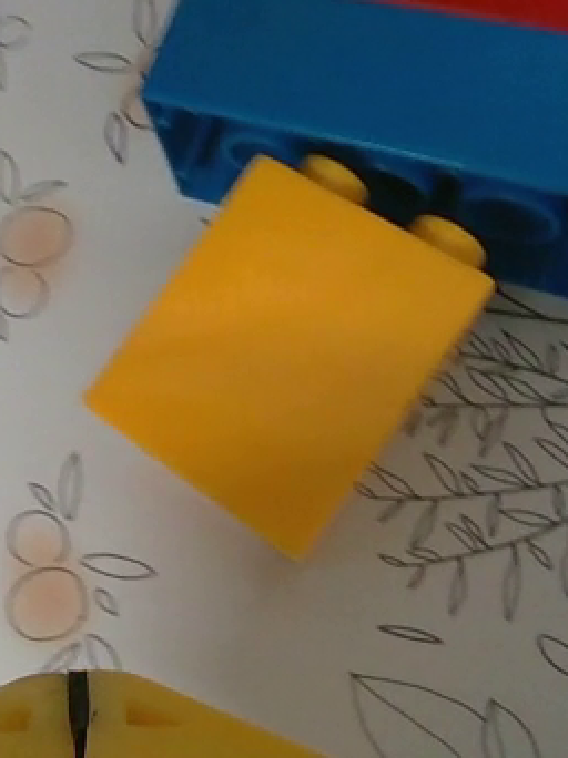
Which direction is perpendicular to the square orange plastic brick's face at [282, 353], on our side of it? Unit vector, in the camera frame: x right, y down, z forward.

(-0.07, -0.24, -0.97)

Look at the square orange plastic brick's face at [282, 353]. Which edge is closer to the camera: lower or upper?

the lower edge

